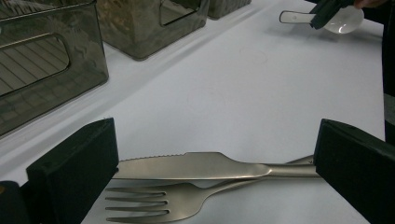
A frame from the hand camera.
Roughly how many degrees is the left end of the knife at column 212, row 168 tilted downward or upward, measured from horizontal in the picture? 1° up
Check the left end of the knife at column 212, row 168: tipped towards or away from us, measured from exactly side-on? Towards
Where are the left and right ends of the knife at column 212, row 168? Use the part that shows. column 114, row 166 and column 318, row 171
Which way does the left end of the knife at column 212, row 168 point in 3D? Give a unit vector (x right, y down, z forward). (-0.97, -0.09, -0.22)
